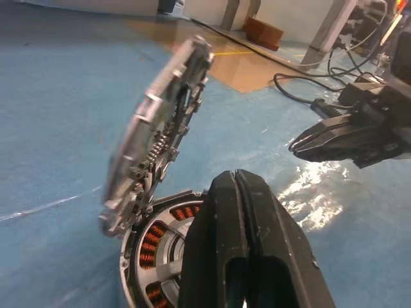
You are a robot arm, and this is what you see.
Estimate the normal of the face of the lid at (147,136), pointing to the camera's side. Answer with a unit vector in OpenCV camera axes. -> [0.91, 0.41, -0.09]
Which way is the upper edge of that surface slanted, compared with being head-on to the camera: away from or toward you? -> Toward.
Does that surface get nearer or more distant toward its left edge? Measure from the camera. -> Nearer.
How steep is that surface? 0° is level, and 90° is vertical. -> 89 degrees.
